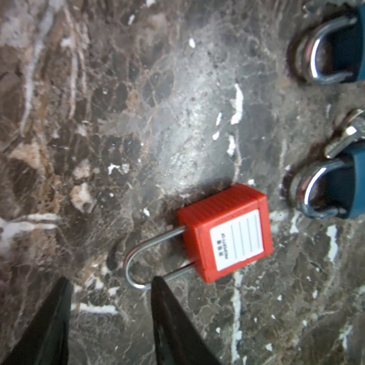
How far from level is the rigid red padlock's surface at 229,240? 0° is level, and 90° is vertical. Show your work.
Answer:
Normal (right, down, forward): x=0.47, y=0.29, z=-0.83
Up: x=0.46, y=0.30, z=-0.83
Result: 1 degree
